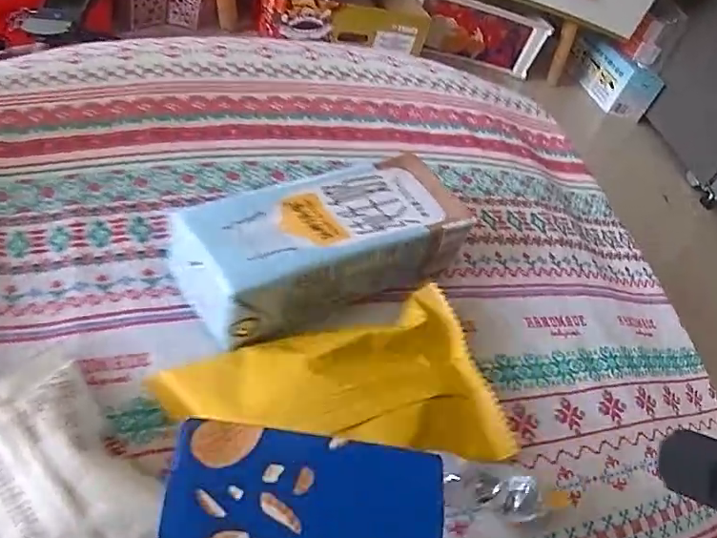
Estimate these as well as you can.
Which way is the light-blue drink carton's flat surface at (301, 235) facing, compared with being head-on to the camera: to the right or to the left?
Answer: right
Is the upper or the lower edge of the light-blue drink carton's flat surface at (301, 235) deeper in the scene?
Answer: upper
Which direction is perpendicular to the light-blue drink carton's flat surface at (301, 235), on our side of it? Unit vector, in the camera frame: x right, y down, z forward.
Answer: (0.28, -0.66, -0.70)
